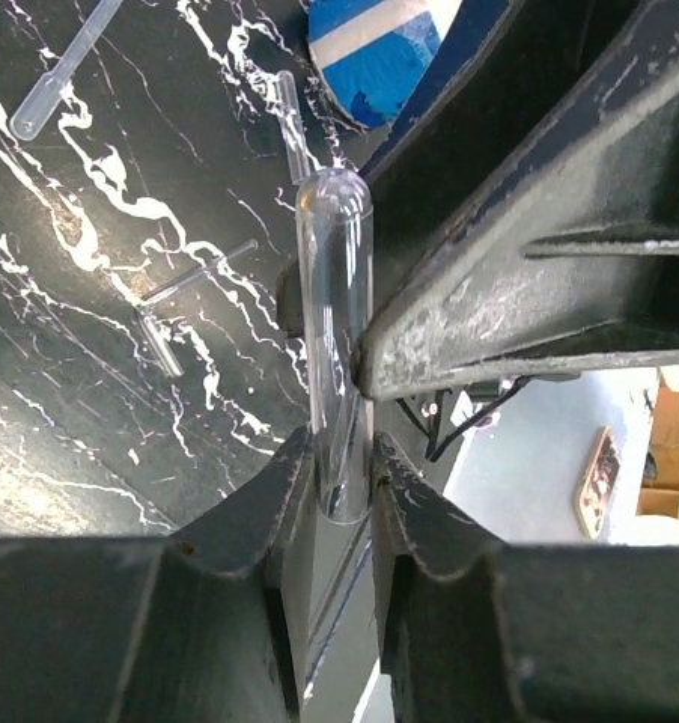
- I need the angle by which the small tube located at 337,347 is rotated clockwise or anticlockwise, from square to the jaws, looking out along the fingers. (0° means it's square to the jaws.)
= 2 degrees anticlockwise
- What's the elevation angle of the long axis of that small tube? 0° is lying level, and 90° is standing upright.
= 25 degrees
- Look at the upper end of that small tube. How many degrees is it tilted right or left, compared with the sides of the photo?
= 2 degrees left
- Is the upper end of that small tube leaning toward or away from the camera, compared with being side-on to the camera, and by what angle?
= 37 degrees toward the camera
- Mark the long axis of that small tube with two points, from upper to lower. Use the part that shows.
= 330,169 and 343,523
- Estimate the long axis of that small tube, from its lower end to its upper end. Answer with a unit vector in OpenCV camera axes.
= [-0.03, -0.82, -0.57]
